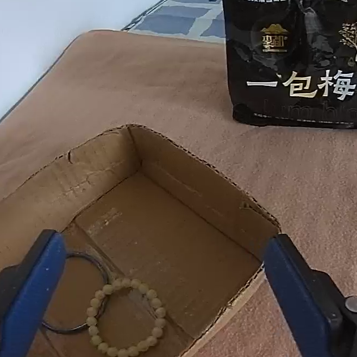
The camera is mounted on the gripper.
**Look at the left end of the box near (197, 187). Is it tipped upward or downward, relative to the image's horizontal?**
Up.

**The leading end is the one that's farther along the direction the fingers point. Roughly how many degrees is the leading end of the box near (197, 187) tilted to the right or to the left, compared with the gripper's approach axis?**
Left by 43 degrees.

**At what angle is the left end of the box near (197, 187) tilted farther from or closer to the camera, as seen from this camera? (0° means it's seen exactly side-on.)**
Farther by 29 degrees.

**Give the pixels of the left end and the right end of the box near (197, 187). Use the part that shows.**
(124, 131) and (271, 243)

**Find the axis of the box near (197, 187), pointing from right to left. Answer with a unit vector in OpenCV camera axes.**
(-0.68, -0.53, 0.51)

